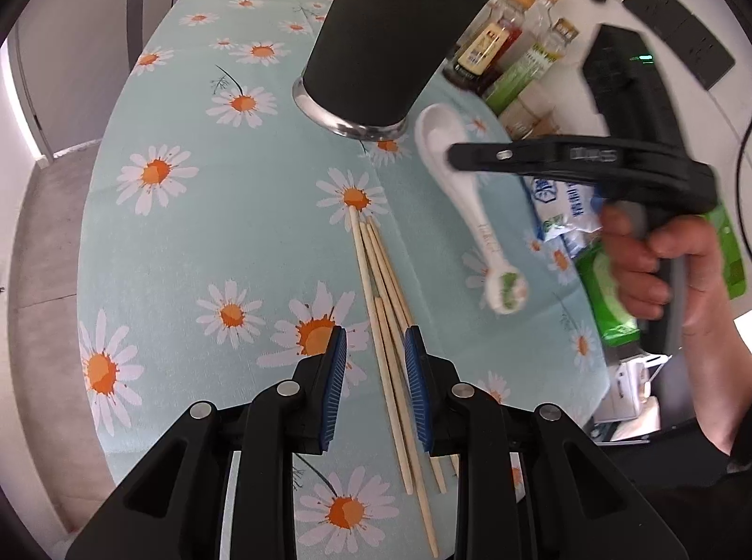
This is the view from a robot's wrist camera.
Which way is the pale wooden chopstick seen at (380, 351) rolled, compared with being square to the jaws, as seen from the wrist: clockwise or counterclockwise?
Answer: CCW
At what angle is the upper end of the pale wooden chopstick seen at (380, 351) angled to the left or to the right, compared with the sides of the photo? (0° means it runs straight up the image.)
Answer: 12° left
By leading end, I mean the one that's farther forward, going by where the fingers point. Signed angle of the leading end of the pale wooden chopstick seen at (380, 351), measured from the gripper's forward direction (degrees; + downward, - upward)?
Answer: -54
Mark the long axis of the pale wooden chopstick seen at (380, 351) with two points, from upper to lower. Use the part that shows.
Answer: (351, 206) and (411, 494)
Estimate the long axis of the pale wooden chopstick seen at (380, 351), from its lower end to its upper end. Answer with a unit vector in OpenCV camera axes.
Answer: x=-0.19, y=-0.94, z=0.29
